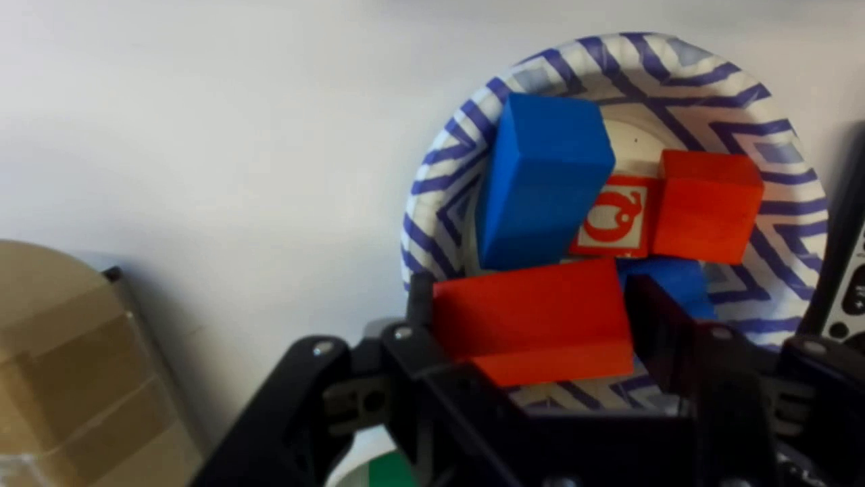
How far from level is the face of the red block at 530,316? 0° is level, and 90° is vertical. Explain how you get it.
Normal (right, down, forward): x=-0.16, y=-0.49, z=-0.86
Up: x=-0.02, y=0.24, z=-0.97
Result: 44°
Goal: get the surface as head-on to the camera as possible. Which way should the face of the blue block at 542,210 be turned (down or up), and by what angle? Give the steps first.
Normal (right, down, forward): x=0.01, y=0.71, z=-0.70
Result: turn it 42° up
